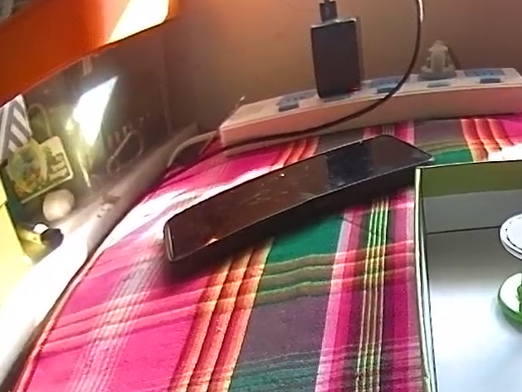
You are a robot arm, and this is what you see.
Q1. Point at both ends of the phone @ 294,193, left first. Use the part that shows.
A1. 165,254 and 430,148

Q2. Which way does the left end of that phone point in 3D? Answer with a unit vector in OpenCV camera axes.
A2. [-0.93, 0.34, -0.15]

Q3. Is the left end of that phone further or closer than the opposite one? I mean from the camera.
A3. Closer.

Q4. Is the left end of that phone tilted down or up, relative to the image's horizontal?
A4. Down.

